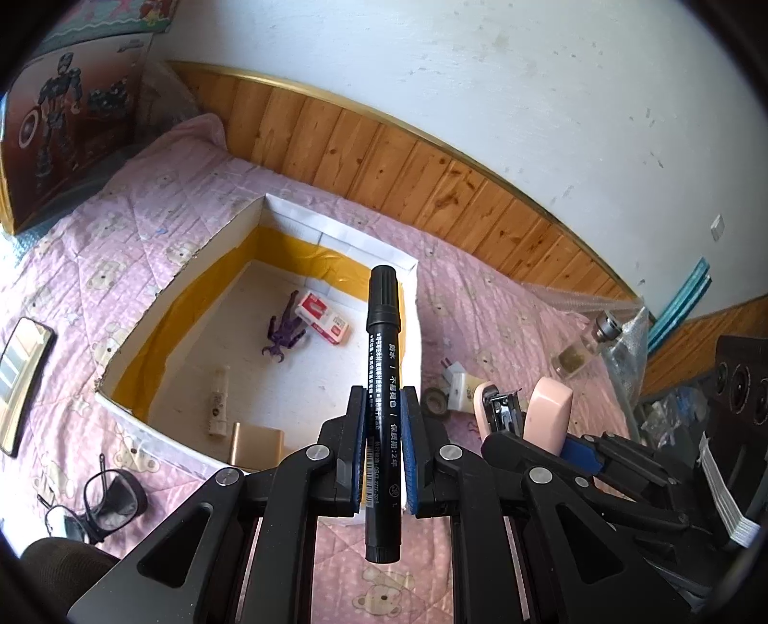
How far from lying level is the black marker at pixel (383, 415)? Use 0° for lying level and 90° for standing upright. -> 14°
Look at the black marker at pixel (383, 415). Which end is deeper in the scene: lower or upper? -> upper
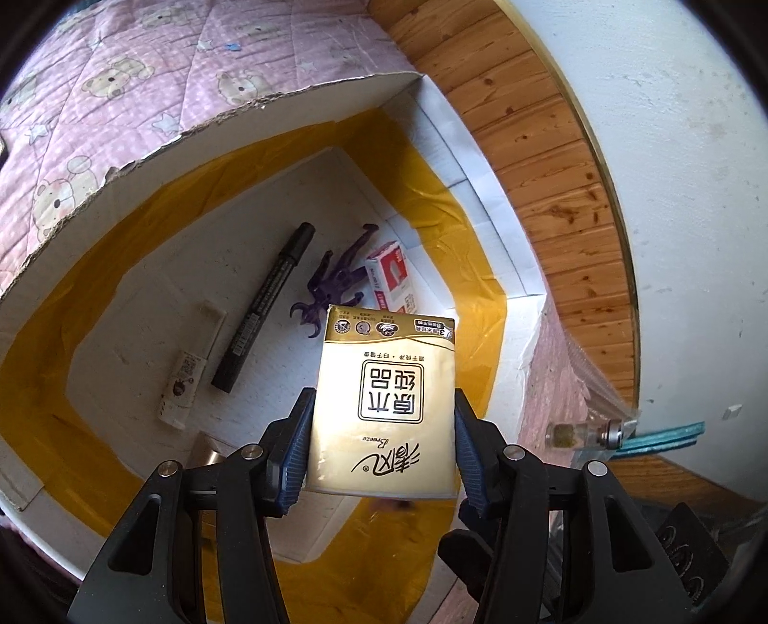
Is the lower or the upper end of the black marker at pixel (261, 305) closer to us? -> lower
